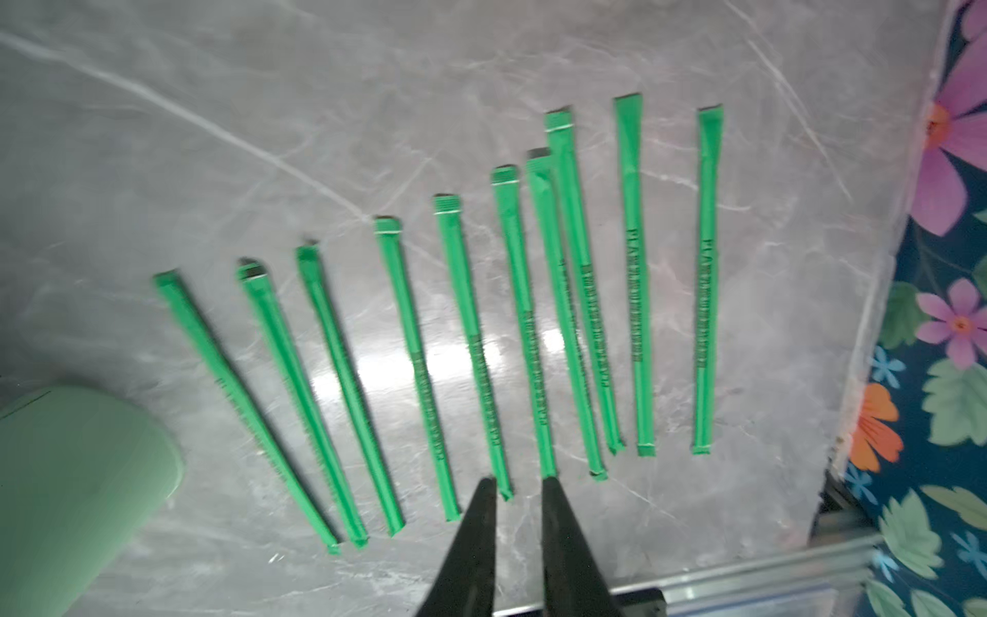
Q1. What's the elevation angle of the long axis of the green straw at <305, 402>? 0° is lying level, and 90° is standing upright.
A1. 0°

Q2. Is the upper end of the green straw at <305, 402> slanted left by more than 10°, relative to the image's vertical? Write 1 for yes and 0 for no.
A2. 1

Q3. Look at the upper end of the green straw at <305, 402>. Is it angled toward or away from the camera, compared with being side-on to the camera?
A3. toward

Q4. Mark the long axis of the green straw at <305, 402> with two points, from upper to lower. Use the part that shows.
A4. <247, 260> and <363, 545>

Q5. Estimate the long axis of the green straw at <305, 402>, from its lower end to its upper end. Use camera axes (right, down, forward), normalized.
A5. x=-0.14, y=-0.90, z=-0.41

